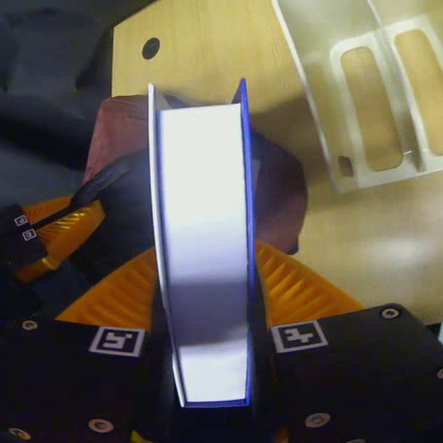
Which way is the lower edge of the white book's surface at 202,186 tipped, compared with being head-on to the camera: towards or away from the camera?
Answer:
away from the camera
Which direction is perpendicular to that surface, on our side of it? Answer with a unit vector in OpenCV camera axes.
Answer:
x=0.02, y=0.27, z=-0.96
